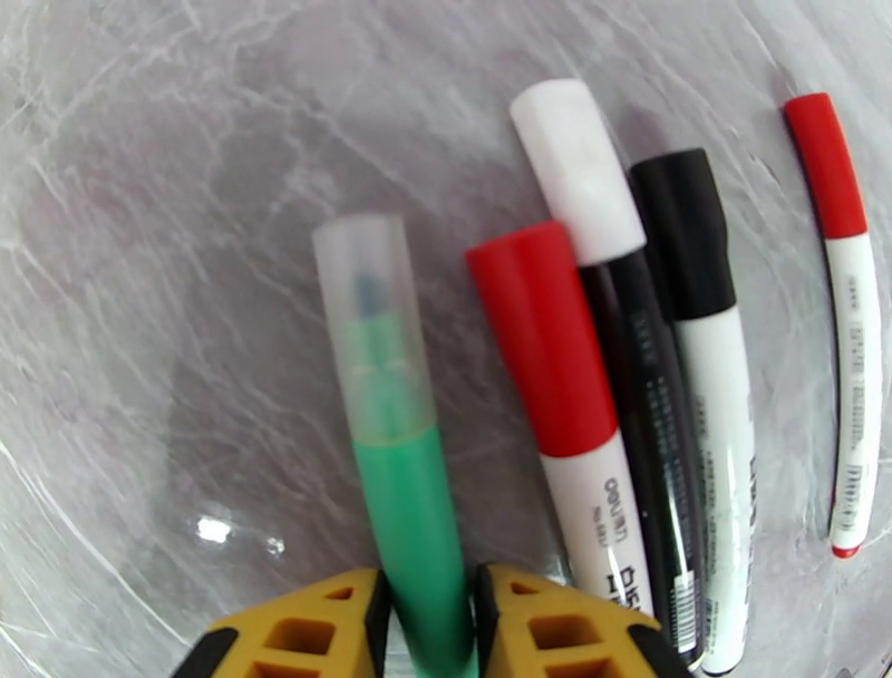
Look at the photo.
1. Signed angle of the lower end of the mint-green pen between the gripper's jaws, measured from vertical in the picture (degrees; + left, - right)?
-12
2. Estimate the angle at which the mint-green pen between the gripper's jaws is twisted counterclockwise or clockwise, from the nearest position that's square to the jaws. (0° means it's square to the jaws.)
11 degrees counterclockwise
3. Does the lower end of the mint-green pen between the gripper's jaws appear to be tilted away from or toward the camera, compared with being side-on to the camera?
Away
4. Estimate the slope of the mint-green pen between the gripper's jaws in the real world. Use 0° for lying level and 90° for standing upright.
1 degree
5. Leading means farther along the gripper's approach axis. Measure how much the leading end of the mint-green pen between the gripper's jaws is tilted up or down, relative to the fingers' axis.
70 degrees up
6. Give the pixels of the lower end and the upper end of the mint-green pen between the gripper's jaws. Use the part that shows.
(x=451, y=677) and (x=353, y=216)
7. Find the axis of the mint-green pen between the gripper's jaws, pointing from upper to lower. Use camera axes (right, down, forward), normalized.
[0.17, 0.98, 0.11]
